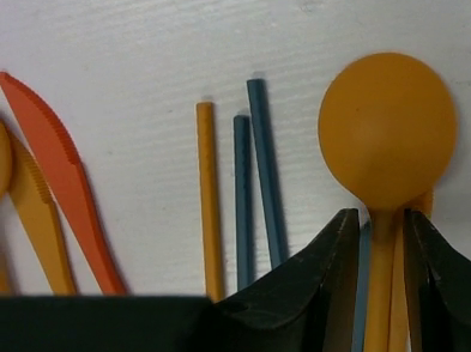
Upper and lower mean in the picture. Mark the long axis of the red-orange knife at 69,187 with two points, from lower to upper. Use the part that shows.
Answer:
117,297 and 17,68
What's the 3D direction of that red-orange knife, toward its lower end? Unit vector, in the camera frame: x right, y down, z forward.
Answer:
x=0.32, y=0.93, z=0.18
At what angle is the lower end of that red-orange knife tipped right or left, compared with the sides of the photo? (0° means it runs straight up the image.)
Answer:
24 degrees right
